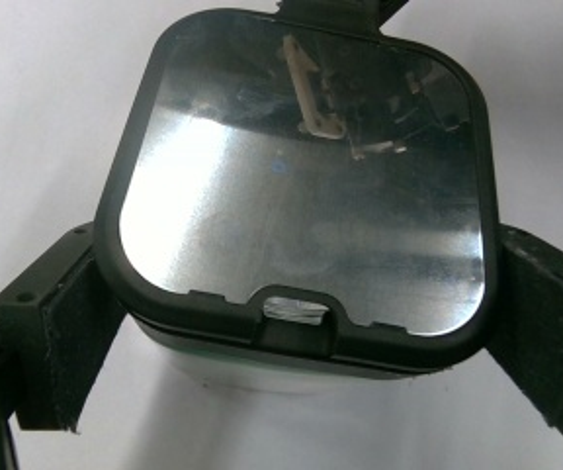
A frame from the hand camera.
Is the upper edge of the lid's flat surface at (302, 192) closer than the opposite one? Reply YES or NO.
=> NO
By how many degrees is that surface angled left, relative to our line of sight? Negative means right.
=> -13
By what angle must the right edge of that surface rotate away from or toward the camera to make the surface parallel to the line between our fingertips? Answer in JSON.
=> {"turn": "toward", "degrees": 5}
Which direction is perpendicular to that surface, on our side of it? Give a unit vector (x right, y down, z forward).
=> (0.16, -0.36, -0.92)
